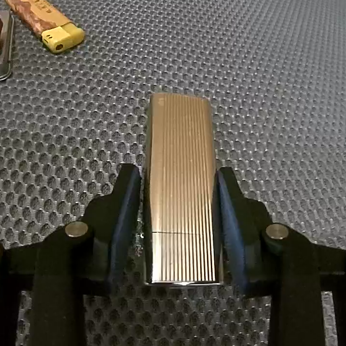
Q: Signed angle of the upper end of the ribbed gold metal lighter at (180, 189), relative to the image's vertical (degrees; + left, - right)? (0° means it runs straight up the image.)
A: 1
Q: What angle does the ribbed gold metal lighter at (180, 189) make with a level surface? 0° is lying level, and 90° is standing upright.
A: 0 degrees.
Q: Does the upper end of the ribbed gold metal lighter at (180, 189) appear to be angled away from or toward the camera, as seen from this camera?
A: Away.
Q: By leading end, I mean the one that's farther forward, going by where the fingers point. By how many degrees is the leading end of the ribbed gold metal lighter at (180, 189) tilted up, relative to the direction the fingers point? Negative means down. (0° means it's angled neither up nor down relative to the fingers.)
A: 37
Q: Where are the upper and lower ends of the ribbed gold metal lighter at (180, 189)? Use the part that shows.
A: (179, 93) and (181, 285)
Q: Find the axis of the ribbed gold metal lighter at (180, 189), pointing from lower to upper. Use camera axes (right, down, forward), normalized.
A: [0.00, -0.93, 0.38]
